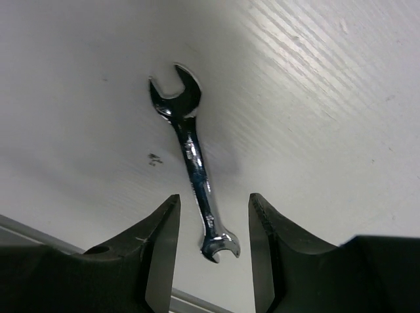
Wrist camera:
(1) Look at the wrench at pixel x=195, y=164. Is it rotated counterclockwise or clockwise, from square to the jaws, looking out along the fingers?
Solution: Counterclockwise
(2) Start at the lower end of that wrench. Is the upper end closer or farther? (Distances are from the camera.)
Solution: Closer
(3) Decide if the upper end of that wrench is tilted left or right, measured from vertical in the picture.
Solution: Left
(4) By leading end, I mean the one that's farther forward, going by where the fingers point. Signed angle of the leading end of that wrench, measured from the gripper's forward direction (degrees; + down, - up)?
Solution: -74
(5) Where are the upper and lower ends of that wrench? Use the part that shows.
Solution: x=168, y=66 and x=222, y=261
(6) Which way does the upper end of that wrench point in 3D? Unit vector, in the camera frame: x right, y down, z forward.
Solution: [-0.20, -0.84, -0.51]
